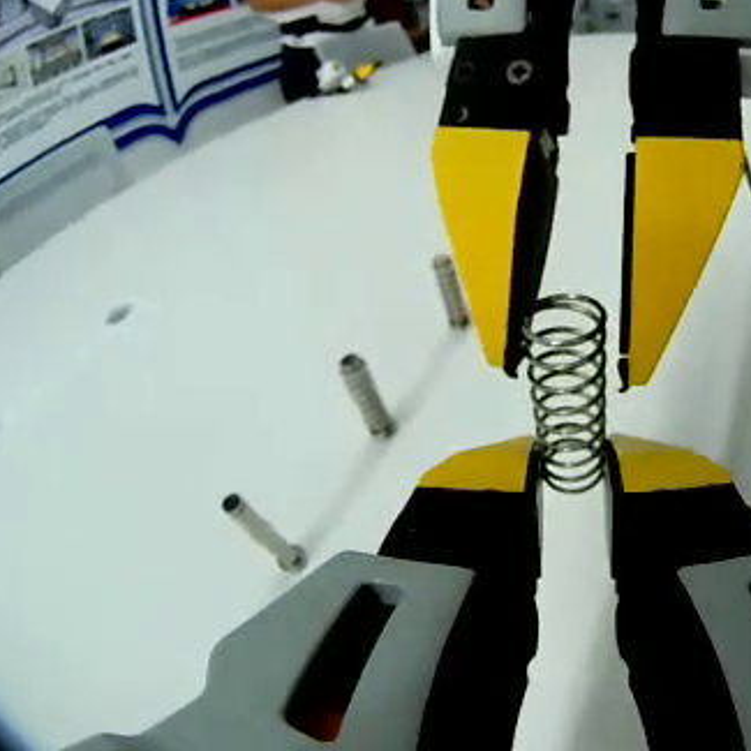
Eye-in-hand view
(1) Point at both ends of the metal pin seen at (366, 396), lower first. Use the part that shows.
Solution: (387, 437) and (346, 355)
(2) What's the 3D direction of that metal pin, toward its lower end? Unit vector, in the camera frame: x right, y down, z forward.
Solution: (0.30, 0.69, 0.66)
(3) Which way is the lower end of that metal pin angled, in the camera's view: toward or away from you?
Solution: away
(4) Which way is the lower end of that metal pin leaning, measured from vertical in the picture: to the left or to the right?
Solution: right
